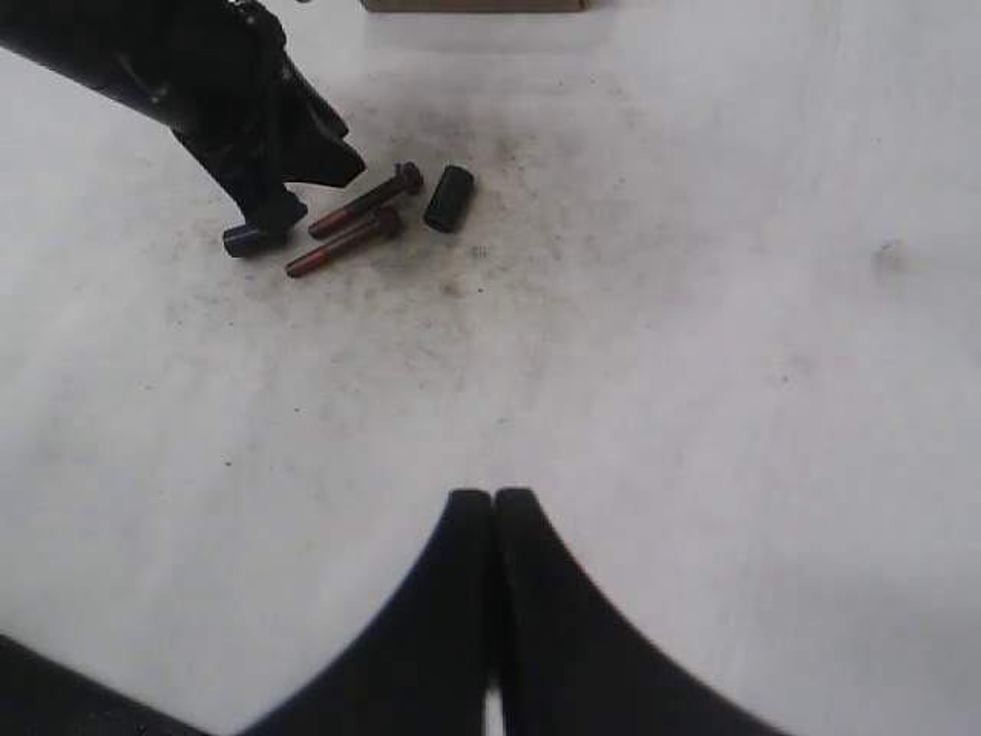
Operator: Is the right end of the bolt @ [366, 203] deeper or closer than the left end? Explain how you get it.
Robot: Ends: right [420, 171]; left [311, 236]
Axis, left to right (right, down, forward): [0.86, -0.44, -0.25]
Result: closer
